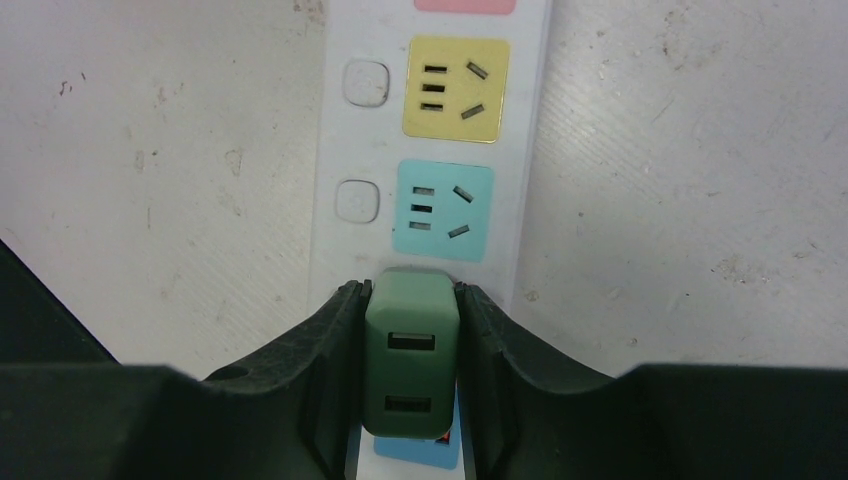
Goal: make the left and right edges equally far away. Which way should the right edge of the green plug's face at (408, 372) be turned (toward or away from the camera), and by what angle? turn it 2° away from the camera
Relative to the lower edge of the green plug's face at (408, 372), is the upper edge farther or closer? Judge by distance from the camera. closer
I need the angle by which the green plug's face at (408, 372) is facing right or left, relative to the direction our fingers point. 1° left
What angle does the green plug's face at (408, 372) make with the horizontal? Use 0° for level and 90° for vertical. 15°
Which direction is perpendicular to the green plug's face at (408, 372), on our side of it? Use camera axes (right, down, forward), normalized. (0.00, 0.13, -0.99)
